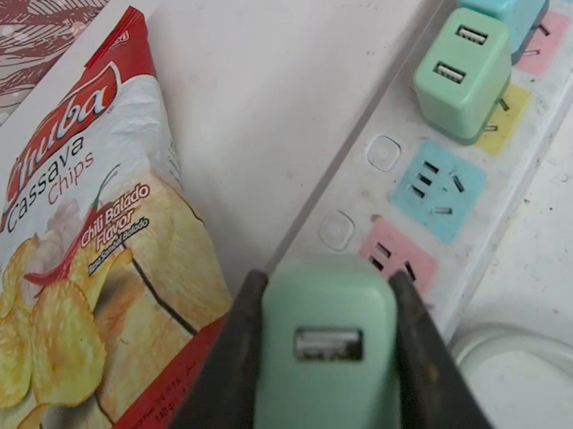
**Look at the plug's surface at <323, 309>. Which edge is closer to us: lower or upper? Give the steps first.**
Normal (right, down, forward): x=-0.05, y=0.09, z=-1.00
Result: Upper

